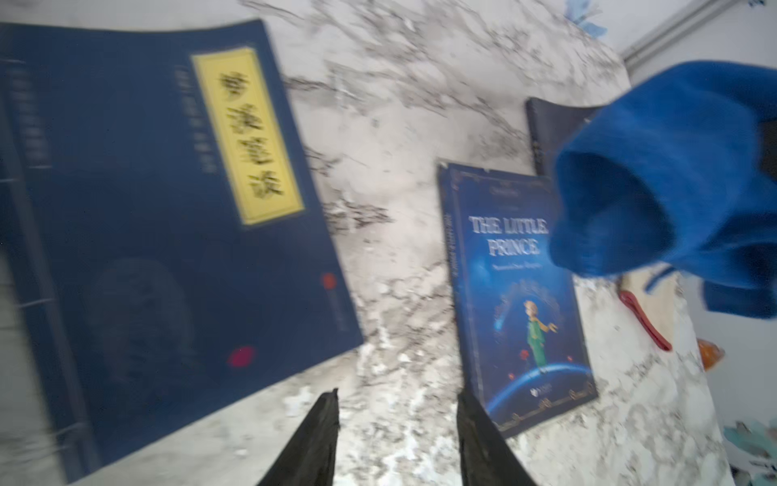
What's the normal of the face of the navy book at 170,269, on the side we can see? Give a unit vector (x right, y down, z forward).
x=0.51, y=-0.20, z=-0.83

